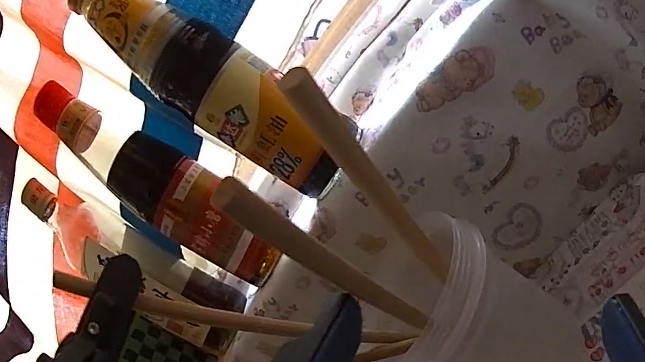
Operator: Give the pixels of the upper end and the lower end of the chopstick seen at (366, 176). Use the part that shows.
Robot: (289, 71) and (448, 278)
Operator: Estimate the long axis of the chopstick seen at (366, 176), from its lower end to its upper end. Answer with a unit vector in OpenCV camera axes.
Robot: x=-0.51, y=-0.56, z=-0.65
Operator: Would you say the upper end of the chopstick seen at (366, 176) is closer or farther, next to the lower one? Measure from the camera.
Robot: Closer
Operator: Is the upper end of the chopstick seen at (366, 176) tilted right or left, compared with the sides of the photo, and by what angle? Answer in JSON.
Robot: {"direction": "left", "degrees": 37}
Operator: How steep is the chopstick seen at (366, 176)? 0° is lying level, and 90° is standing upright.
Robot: 54°
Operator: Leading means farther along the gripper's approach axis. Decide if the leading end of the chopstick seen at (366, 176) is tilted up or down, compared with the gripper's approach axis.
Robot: Down
